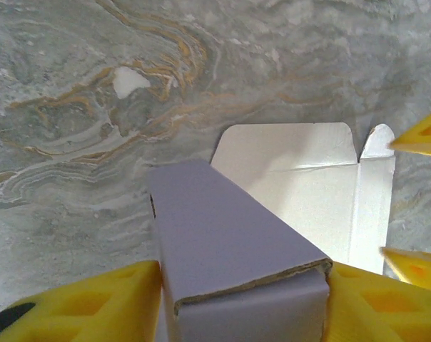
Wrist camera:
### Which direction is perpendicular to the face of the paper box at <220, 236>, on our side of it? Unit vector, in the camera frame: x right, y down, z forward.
x=-0.09, y=-0.96, z=-0.26

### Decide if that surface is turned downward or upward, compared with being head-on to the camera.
Upward.

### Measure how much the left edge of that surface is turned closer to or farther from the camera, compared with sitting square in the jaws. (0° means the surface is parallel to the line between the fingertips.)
Farther from the camera by 4°.

